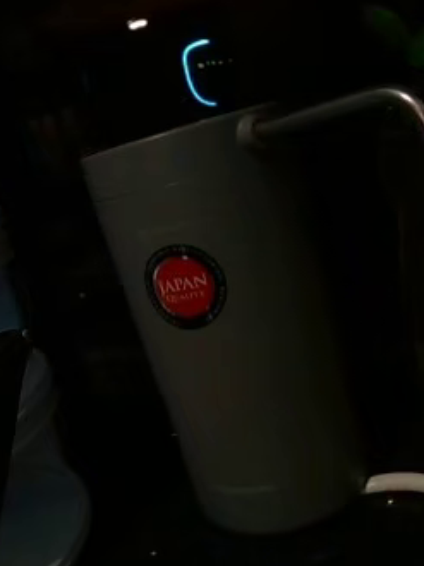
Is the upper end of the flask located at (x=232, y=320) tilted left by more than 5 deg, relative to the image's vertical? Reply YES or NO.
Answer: YES
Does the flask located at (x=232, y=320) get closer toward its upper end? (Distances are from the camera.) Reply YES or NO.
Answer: YES
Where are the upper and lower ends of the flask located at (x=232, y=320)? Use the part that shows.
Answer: (x=164, y=128) and (x=304, y=526)
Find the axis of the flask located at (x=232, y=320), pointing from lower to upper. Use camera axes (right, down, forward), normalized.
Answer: [-0.32, -0.91, -0.27]
